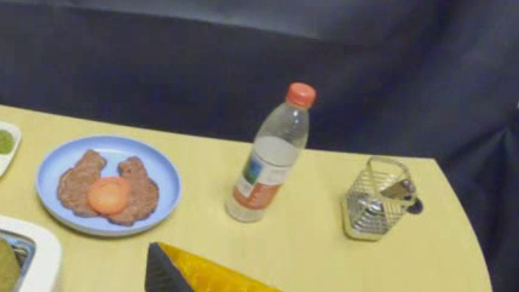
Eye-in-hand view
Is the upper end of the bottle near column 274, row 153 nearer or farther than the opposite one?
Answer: nearer
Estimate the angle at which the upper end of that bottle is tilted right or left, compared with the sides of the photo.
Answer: right by 26°
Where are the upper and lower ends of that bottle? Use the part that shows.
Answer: column 304, row 83 and column 238, row 220
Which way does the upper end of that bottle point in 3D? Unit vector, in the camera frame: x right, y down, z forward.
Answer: x=0.32, y=-0.83, z=-0.46
